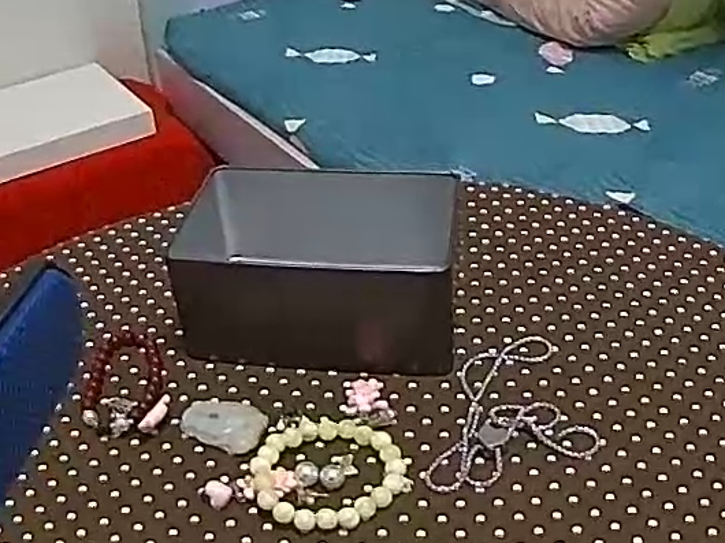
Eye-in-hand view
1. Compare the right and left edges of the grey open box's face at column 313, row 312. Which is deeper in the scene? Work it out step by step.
Normal (right, down, forward): (-0.15, 0.59, -0.79)
Result: Left.
